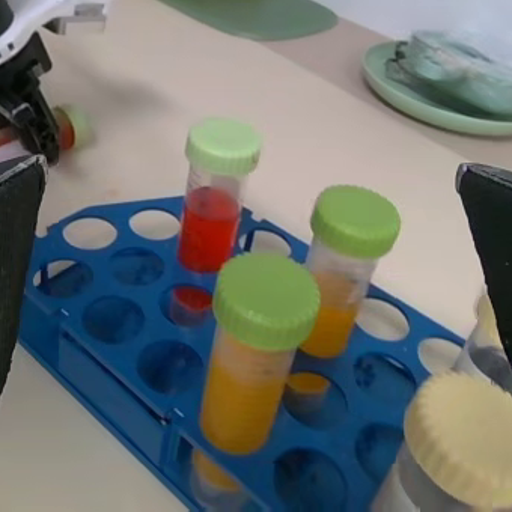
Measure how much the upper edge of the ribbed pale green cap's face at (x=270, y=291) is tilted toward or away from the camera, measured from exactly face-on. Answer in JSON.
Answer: {"direction": "away", "degrees": 42}
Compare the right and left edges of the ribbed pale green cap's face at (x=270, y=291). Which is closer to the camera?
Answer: the left edge
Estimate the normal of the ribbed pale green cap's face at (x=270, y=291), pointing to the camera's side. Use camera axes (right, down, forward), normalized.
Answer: (0.17, -0.69, -0.70)
